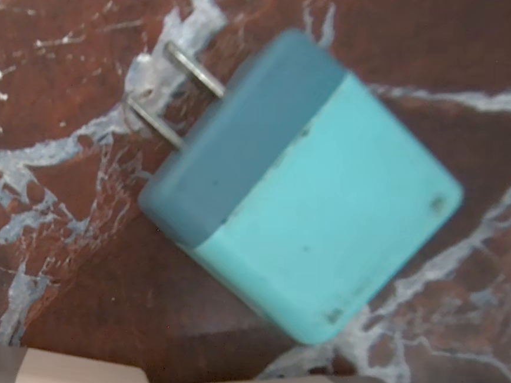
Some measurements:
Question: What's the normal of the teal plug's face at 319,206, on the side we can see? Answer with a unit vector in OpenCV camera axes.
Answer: (0.38, 0.01, -0.93)

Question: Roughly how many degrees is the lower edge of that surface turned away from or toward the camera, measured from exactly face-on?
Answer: away by 3 degrees

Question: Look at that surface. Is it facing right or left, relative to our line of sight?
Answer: right

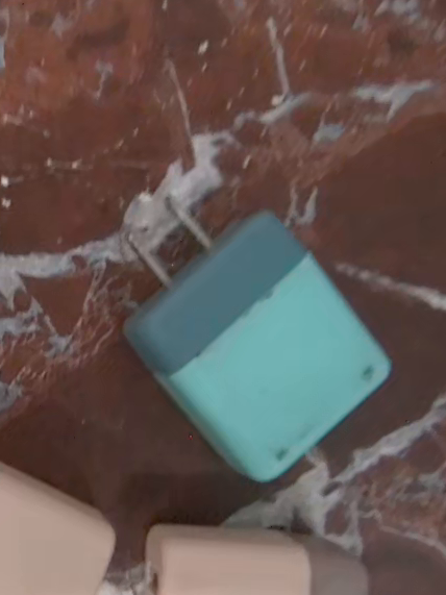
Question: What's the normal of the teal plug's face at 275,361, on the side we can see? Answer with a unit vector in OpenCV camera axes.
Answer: (0.31, -0.04, -0.95)

